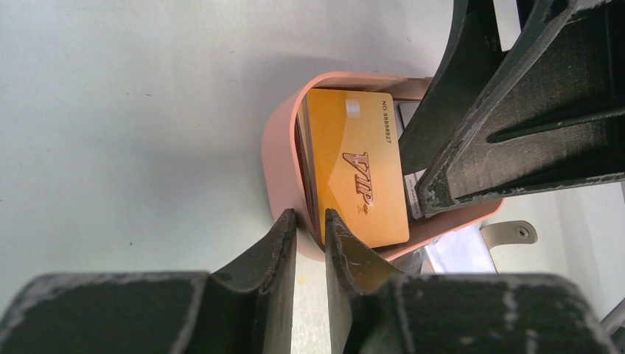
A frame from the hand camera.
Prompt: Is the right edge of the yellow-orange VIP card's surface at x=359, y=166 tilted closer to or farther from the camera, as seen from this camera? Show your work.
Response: Normal (right, down, forward): [0.39, -0.10, -0.92]
Result: Farther

